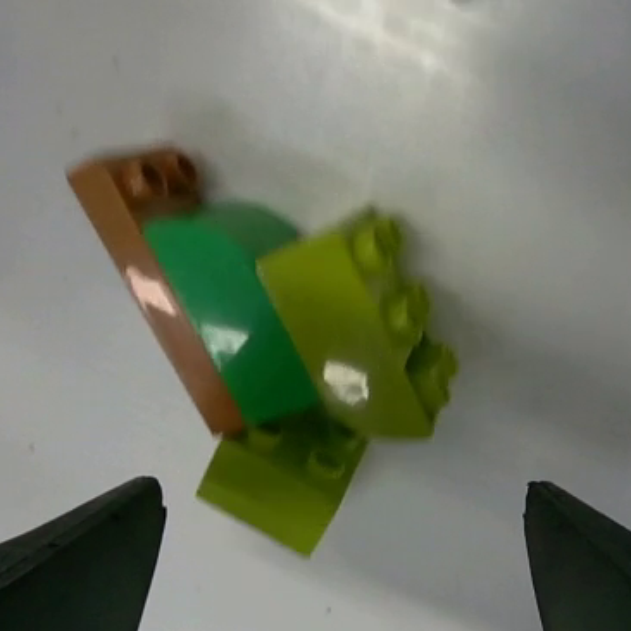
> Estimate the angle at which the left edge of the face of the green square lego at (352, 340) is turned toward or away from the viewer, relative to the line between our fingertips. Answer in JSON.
{"direction": "away", "degrees": 12}
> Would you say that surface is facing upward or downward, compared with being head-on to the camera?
Down.
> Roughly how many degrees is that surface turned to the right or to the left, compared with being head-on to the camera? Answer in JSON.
{"direction": "left", "degrees": 15}
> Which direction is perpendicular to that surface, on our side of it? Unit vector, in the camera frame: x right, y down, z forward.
x=-0.29, y=0.28, z=-0.91
